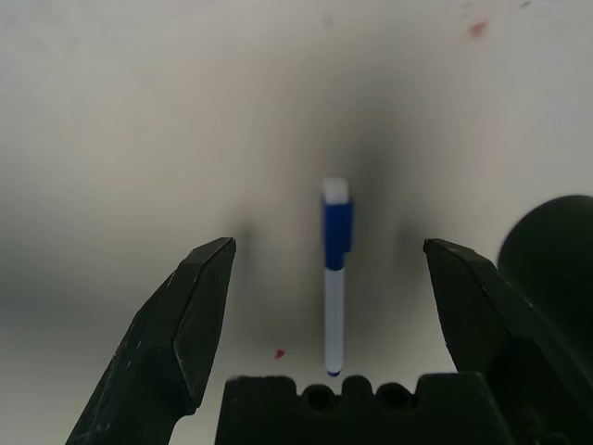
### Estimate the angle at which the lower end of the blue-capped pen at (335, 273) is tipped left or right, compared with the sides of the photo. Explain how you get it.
Ends: lower (333, 376); upper (337, 177)
Result: Left by 1 degree

